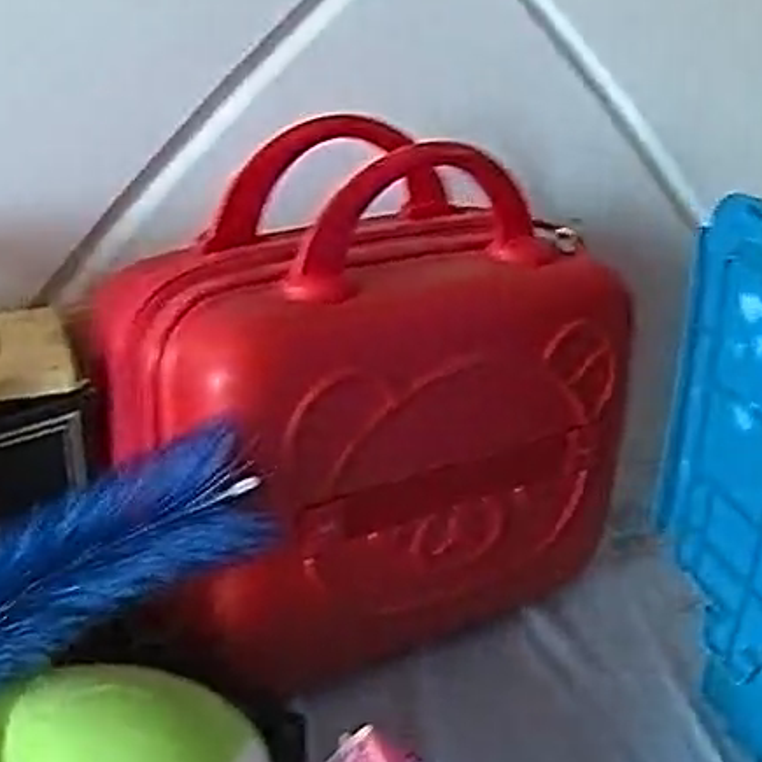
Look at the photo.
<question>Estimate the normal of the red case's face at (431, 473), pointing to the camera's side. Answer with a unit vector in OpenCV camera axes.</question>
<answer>[0.62, 0.33, -0.71]</answer>
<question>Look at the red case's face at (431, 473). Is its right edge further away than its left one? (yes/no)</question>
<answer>yes</answer>
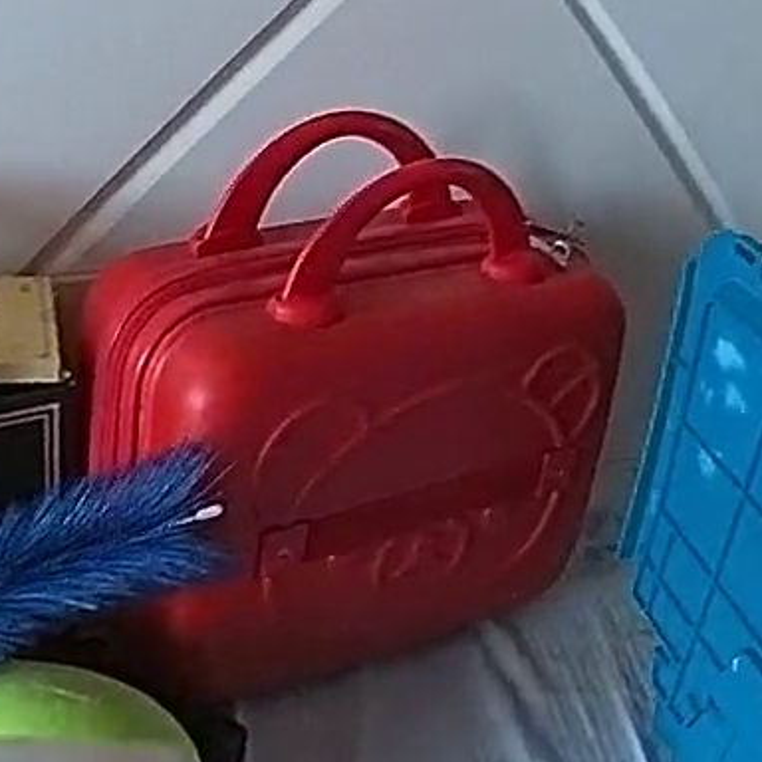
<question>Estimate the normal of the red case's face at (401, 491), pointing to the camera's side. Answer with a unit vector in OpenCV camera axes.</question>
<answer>[0.57, 0.45, -0.69]</answer>
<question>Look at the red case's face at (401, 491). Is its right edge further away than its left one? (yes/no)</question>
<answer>yes</answer>
